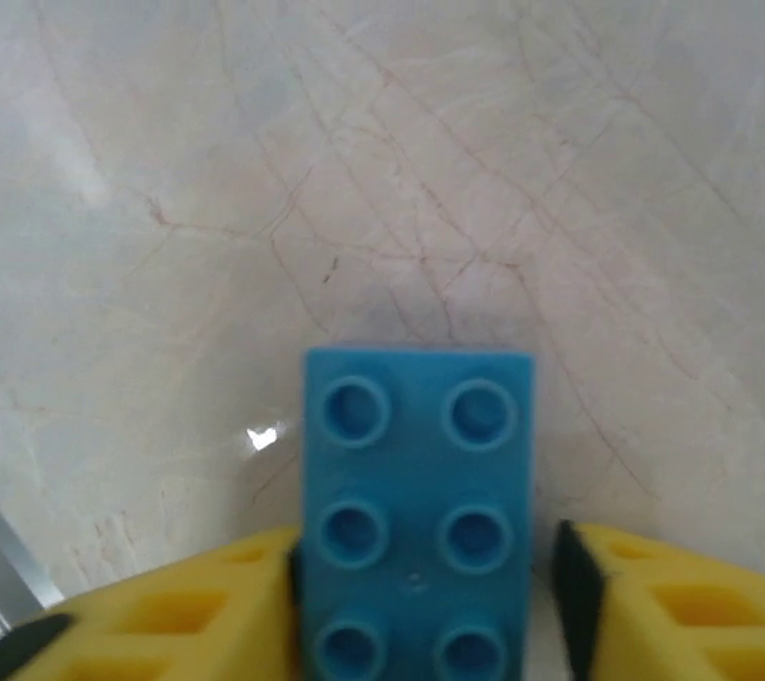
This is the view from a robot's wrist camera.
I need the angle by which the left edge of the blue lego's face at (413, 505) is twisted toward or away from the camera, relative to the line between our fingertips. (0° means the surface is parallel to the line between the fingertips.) 0 deg
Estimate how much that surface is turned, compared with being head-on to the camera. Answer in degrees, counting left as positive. 3
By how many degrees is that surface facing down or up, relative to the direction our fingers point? Up by 24 deg
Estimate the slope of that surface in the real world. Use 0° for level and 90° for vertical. 2 deg
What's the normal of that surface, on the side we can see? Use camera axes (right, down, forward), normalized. (-0.10, 0.03, -0.99)
